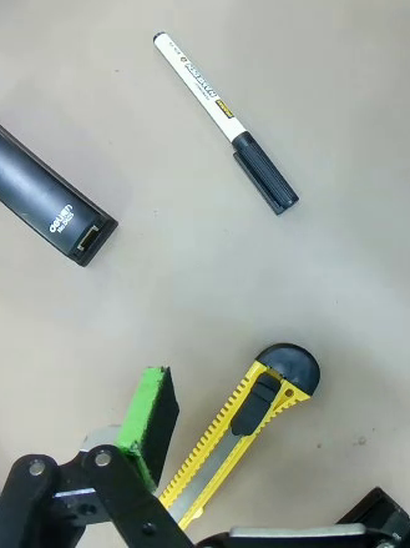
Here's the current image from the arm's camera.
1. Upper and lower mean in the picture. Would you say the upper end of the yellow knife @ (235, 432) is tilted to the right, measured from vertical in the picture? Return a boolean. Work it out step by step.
Ends: upper (301, 346); lower (167, 516)
Result: true
